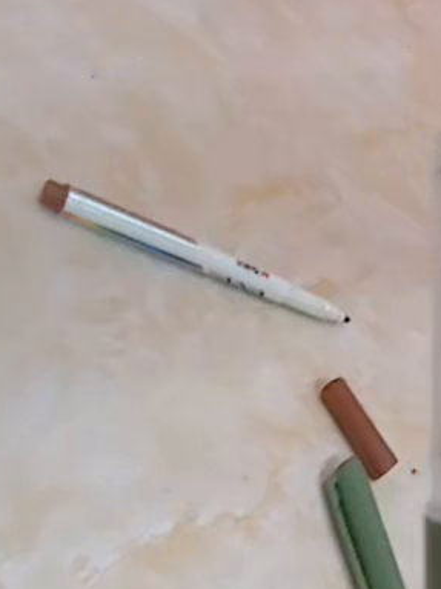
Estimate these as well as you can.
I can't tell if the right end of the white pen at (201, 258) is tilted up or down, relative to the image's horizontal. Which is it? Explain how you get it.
Ends: right (349, 322); left (41, 188)
Result: Down
